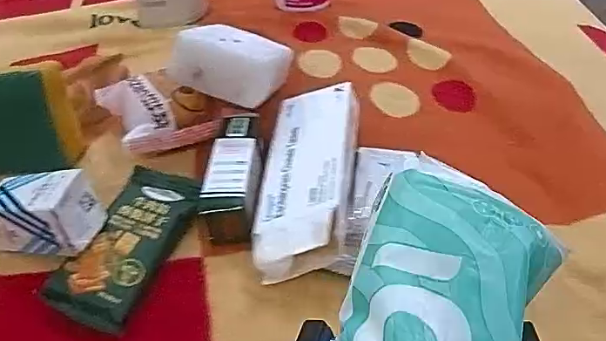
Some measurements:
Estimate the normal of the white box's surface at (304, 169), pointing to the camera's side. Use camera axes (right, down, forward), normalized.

[-0.41, -0.74, -0.54]

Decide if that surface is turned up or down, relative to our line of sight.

up

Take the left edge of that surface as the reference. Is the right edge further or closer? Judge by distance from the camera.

closer

